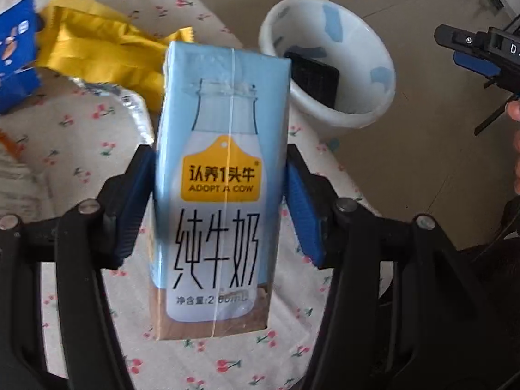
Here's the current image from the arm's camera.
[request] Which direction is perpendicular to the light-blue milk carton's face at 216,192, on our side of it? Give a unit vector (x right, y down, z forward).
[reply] (0.35, 0.15, -0.92)
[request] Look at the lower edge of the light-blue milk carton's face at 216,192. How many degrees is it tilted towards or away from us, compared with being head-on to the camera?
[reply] 9° away from us
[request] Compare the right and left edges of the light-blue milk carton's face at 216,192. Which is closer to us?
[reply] the left edge
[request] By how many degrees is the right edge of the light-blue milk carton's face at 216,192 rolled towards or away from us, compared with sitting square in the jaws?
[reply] 11° away from us
